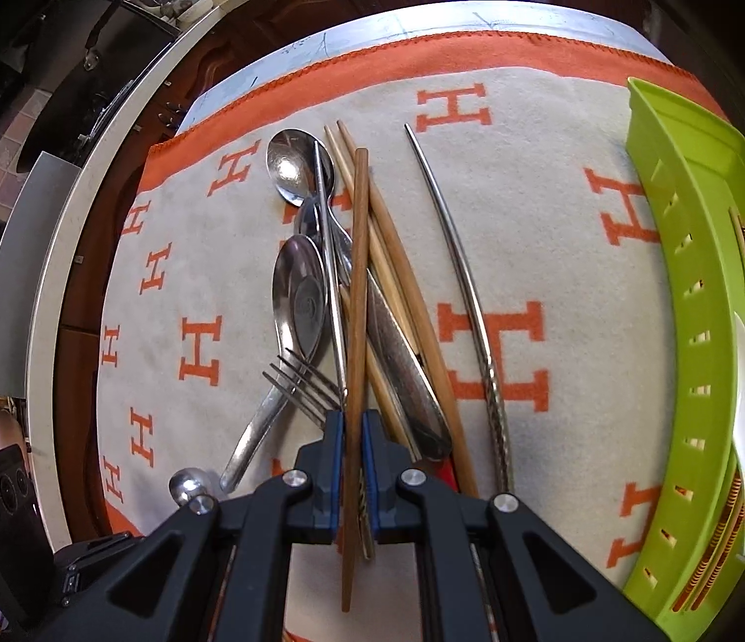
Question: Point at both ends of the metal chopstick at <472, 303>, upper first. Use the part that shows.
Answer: <405, 123> and <504, 493>

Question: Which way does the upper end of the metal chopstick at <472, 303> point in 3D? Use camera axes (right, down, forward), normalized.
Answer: x=-0.16, y=-0.94, z=0.29

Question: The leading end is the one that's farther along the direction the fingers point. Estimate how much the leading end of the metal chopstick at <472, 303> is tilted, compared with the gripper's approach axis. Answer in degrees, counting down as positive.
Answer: -61

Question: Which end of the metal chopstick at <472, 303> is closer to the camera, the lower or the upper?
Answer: the lower end

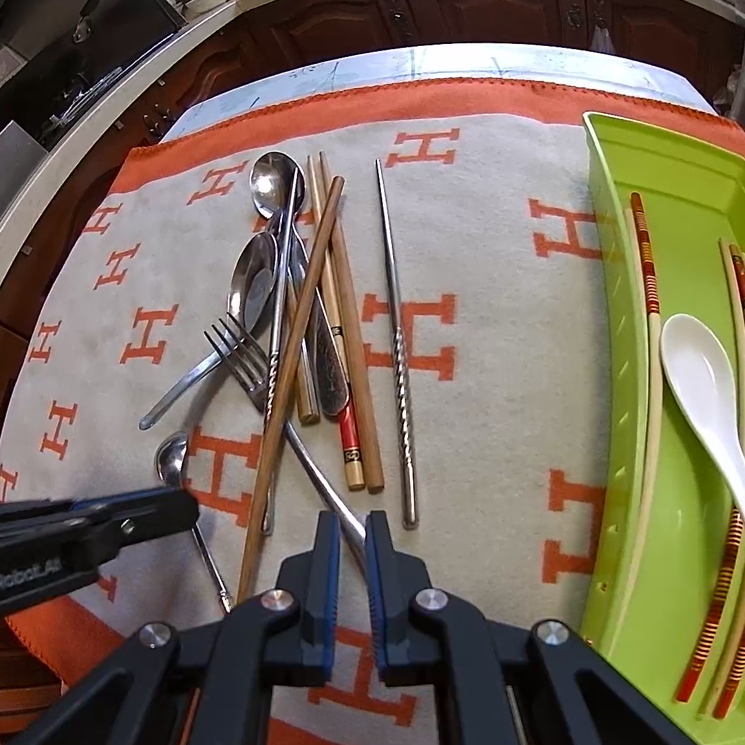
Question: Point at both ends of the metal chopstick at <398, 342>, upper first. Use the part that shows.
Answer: <378, 159> and <411, 528>

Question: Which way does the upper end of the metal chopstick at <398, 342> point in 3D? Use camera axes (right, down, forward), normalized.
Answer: x=-0.04, y=-0.90, z=0.44

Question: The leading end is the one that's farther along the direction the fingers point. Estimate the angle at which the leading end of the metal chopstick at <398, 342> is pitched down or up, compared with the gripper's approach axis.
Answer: up by 56°

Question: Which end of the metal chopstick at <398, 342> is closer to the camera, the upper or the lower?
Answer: the lower end

